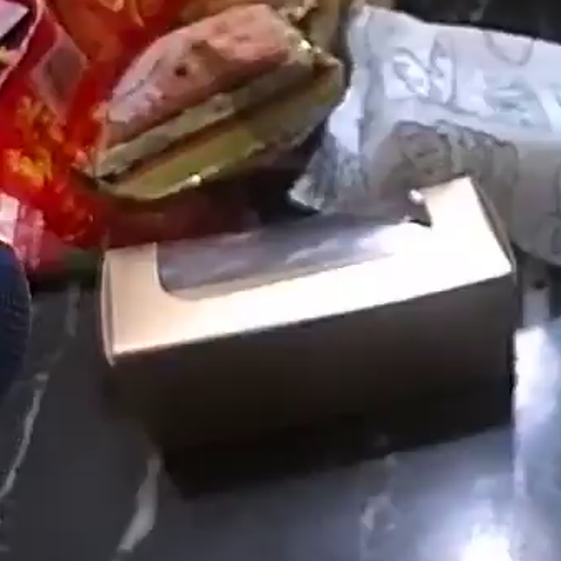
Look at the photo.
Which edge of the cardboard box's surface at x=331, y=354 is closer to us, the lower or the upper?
Upper
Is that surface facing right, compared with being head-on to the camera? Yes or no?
Yes
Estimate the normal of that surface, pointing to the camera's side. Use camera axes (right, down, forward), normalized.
[0.14, 0.72, -0.68]
